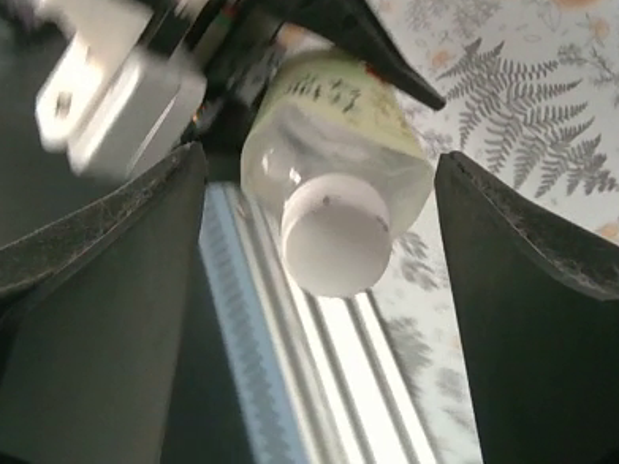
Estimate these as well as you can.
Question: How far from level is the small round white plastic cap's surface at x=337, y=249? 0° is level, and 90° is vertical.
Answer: 49°

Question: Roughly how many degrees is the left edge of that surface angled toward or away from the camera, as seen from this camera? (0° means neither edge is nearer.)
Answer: toward the camera by 6°

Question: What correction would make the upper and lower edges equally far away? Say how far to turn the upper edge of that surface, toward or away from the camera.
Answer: turn it away from the camera by 28°

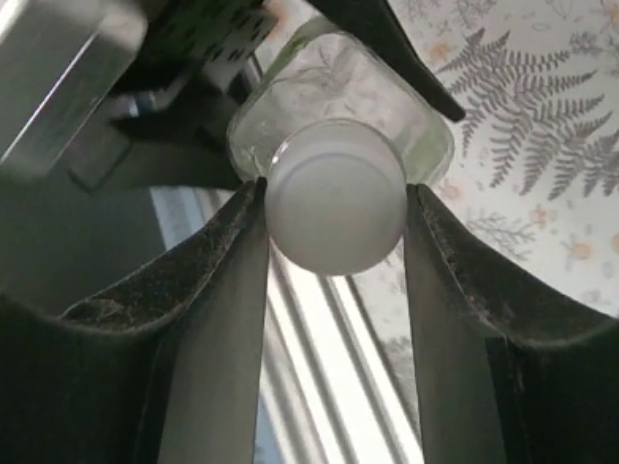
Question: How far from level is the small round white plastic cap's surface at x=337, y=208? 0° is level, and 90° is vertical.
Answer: 41°

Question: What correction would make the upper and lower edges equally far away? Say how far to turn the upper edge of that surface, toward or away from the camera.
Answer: turn it away from the camera by 13°

